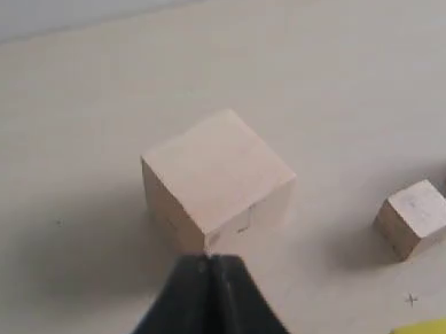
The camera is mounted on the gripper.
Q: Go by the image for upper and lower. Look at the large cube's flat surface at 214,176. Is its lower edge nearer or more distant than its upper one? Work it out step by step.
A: Normal (right, down, forward): (0.05, -0.60, -0.80)
Result: Nearer
